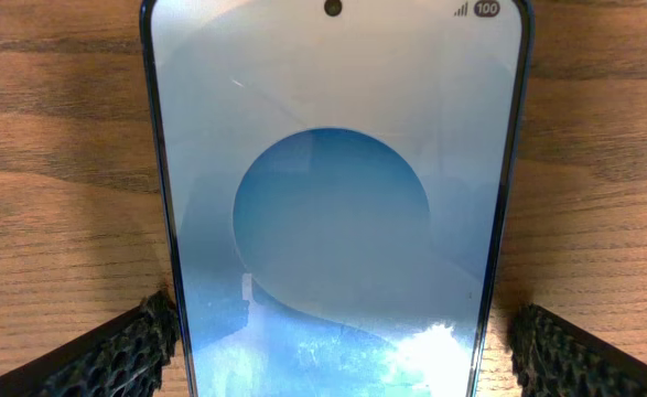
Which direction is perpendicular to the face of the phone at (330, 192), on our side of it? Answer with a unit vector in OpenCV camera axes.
x=-0.07, y=0.31, z=-0.95
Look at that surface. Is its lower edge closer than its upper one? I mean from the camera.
Nope.
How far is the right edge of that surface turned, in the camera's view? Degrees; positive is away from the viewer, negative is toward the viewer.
-3
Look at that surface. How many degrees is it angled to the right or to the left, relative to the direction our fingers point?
Left by 1 degree.
